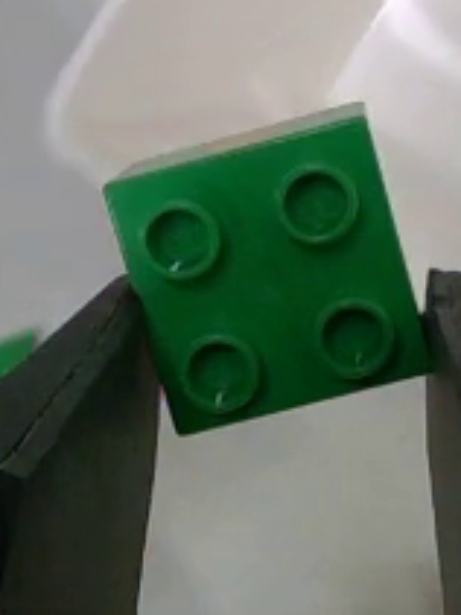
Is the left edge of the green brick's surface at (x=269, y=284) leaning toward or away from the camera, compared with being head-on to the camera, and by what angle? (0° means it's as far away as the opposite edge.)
away from the camera by 2 deg
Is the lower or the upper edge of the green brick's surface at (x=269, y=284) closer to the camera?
the upper edge
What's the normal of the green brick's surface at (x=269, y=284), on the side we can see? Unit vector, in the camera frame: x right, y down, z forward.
[-0.06, 0.26, -0.96]
